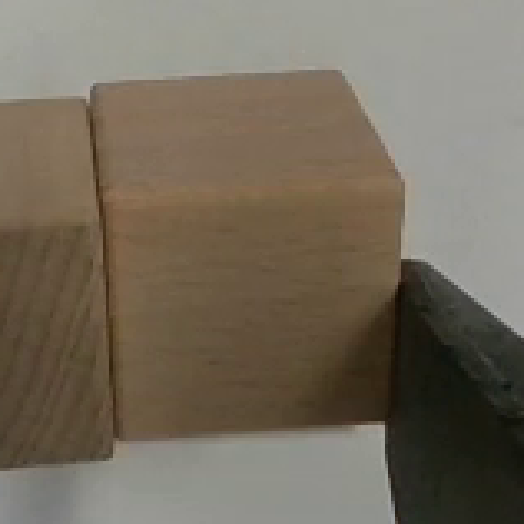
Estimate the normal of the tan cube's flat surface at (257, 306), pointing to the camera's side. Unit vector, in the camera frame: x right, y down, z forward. [0.18, 0.44, -0.88]
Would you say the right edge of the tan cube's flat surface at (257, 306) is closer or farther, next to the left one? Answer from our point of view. Farther
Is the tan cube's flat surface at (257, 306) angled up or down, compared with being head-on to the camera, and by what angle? 28° down
